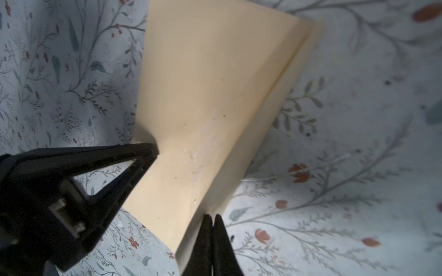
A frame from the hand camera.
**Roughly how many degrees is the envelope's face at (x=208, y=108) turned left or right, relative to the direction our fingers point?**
Left by 28 deg.

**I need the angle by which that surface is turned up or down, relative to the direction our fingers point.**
Up by 11 deg.

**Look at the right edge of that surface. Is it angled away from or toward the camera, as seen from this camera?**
Toward the camera.

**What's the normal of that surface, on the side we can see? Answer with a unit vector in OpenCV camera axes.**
x=-0.41, y=0.27, z=-0.87

